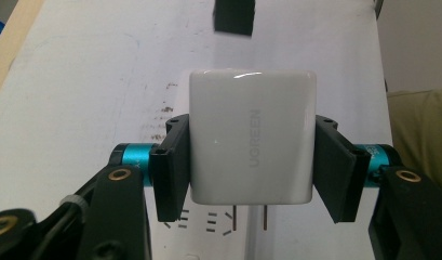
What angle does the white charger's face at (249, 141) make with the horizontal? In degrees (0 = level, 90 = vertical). 26°
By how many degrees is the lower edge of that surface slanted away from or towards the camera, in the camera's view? 7° away
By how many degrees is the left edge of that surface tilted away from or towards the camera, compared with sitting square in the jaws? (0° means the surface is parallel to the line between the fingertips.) 1° away
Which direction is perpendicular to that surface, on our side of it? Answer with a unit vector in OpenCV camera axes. [-0.05, 0.08, -1.00]
